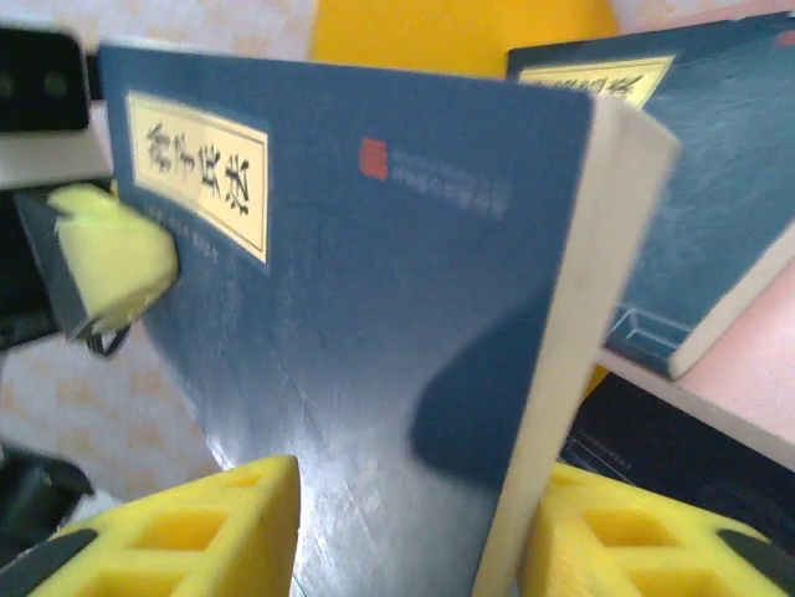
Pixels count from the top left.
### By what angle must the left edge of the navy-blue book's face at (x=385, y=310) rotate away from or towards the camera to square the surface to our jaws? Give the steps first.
Normal (right, down, forward): x=-0.76, y=0.18, z=-0.62
Line between the fingertips: x=1.00, y=0.00, z=-0.01
Result: turn it 49° towards the camera

